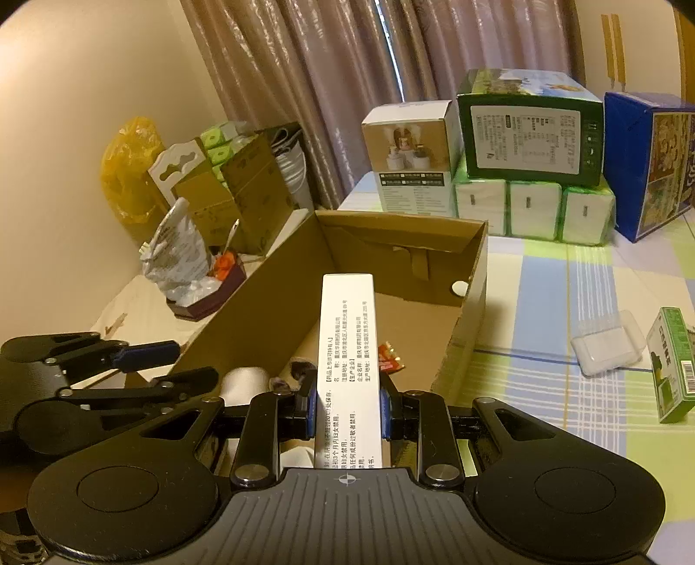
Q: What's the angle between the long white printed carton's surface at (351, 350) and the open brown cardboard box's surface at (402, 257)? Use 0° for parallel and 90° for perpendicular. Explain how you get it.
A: Normal (right, down, forward): [-0.04, -0.66, -0.75]
Other normal: [-0.48, 0.66, -0.58]
Result: 89 degrees
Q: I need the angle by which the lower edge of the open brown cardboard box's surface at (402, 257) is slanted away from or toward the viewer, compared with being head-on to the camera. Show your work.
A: Normal (right, down, forward): [-0.48, 0.66, -0.58]
Result: 41 degrees away
